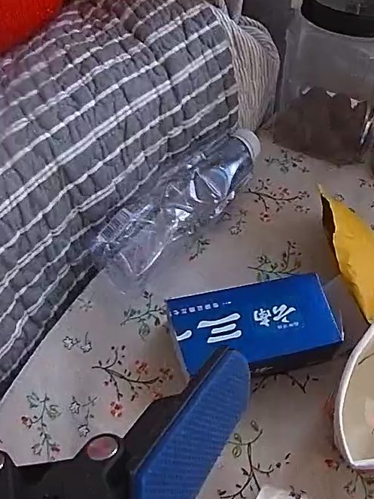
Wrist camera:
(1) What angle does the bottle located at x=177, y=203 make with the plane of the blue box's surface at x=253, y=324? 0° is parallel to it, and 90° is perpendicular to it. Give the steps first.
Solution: Ends: left x=100, y=271; right x=258, y=139
Axis, right to left (right, down, forward): [-0.67, 0.61, -0.42]
Other normal: [-0.08, -0.60, -0.79]
Result: 1 deg
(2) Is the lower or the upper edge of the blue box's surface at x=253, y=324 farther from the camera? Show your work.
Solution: Normal (right, down, forward): [-0.08, -0.60, -0.79]
Result: upper
